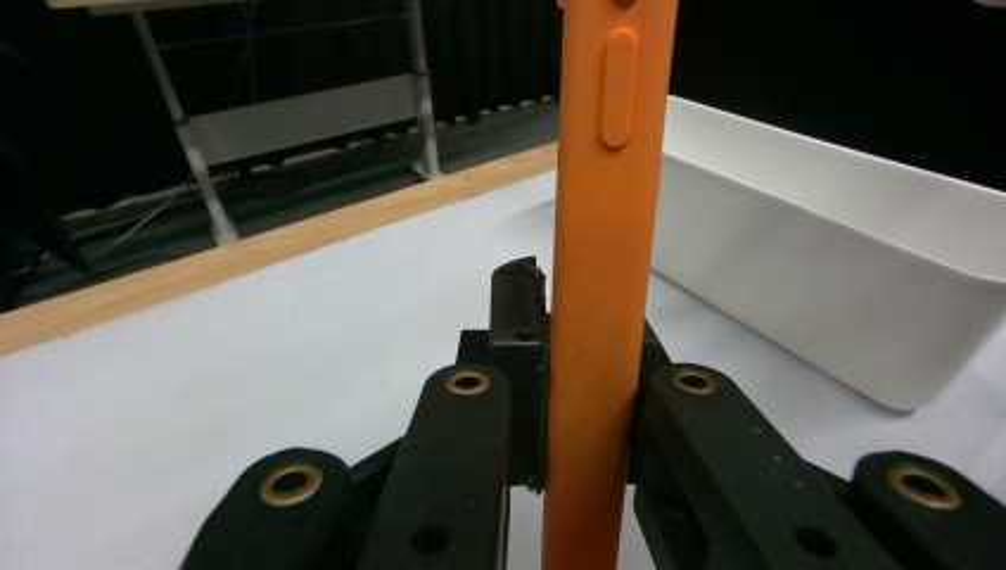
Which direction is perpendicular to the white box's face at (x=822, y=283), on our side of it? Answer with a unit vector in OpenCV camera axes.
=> (-0.82, 0.41, -0.41)
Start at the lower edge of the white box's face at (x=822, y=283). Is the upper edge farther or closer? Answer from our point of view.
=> Closer
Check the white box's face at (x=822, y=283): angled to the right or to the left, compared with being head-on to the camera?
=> Left
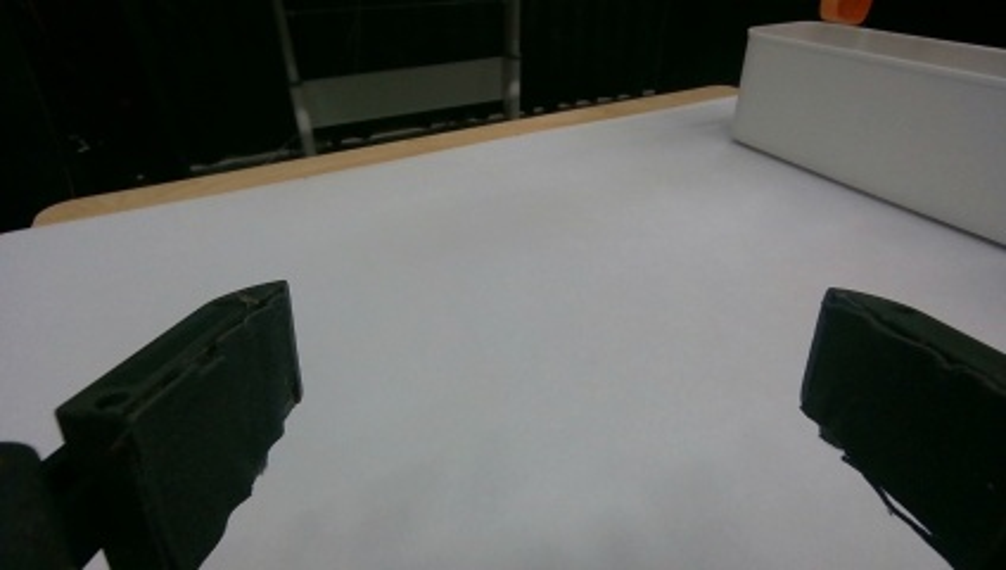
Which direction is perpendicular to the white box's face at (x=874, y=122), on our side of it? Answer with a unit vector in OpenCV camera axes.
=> (-0.88, 0.32, -0.36)
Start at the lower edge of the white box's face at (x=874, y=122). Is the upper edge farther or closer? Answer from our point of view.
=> Closer
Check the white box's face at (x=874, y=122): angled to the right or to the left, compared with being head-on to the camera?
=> Left
